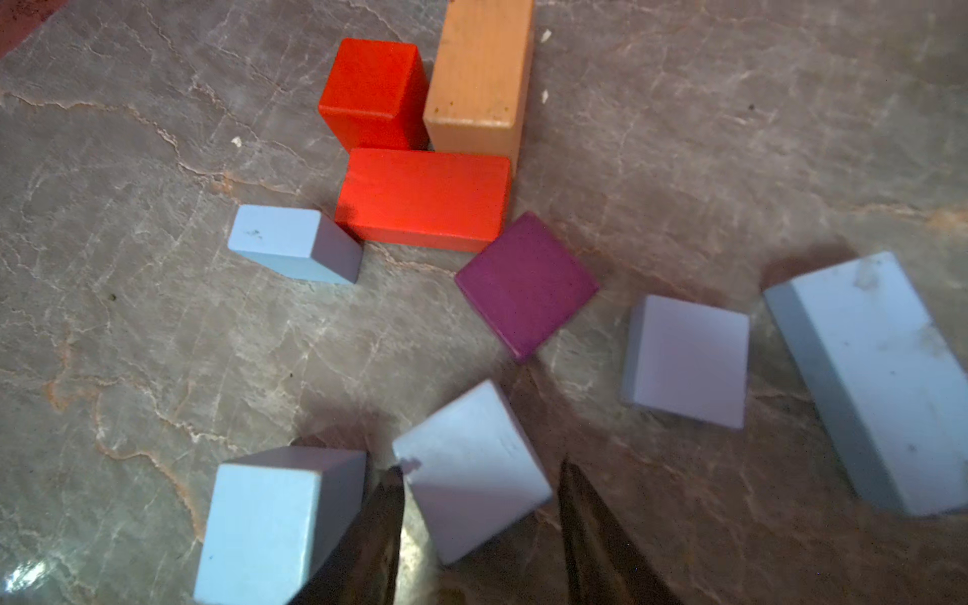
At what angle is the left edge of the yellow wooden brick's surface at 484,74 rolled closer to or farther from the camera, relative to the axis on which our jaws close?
6 degrees farther.
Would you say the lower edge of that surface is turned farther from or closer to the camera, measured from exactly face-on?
Closer.
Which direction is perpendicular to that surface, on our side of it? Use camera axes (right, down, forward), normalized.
x=-0.09, y=-0.22, z=-0.97
